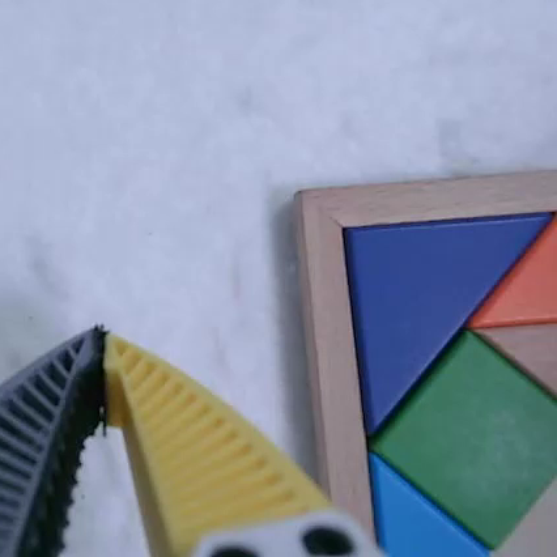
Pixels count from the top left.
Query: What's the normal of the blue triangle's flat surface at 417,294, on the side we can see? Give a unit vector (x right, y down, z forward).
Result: [0.16, -0.05, -0.99]
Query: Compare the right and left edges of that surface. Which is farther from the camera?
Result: The right edge.
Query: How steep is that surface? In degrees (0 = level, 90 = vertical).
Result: 2 degrees.
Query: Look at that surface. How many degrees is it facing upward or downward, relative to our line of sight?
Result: 1 degree upward.
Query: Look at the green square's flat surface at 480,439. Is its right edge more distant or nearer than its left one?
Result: More distant.
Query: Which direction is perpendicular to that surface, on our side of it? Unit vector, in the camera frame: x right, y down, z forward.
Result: [0.19, -0.01, -0.98]
